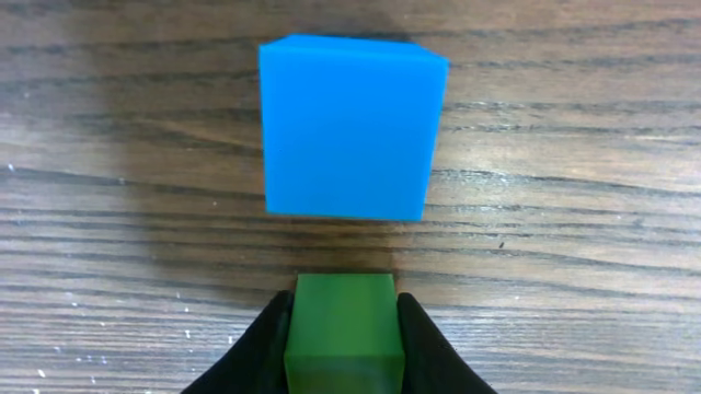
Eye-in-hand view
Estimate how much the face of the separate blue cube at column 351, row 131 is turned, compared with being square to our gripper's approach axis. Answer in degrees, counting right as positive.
0
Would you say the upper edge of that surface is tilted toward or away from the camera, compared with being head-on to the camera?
toward
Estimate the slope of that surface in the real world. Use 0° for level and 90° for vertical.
3 deg
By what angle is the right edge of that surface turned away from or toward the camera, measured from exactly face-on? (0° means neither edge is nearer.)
0 deg
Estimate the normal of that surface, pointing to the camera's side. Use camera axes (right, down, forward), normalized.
x=-0.01, y=0.40, z=-0.92
